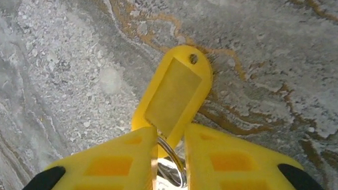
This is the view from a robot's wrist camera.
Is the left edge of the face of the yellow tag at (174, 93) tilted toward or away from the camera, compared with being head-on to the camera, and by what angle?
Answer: away by 24 degrees
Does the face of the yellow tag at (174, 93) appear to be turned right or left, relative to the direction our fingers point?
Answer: left
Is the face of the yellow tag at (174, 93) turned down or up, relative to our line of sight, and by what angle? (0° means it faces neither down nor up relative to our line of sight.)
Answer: down by 16 degrees
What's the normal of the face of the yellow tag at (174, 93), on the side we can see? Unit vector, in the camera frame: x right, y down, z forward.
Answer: (-0.41, 0.25, -0.88)
